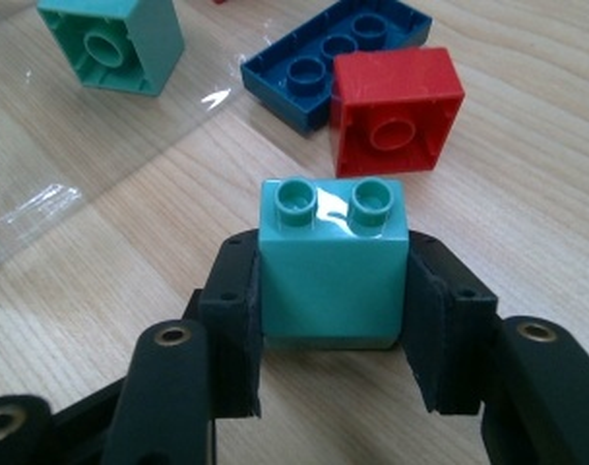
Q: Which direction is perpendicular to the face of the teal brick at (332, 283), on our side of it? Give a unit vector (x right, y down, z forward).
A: (-0.03, 0.27, -0.96)
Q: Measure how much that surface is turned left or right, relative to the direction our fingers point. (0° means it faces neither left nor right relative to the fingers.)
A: 2° left
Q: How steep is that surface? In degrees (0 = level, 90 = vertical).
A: 44°
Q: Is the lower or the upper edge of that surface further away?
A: lower
